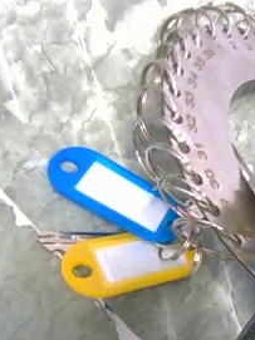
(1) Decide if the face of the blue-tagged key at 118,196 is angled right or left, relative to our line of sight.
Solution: Right.
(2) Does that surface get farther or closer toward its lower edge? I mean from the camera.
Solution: Closer.
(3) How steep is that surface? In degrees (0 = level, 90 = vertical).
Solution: 9 degrees.
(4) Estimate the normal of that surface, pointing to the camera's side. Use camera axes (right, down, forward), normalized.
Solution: [0.18, -0.38, -0.91]
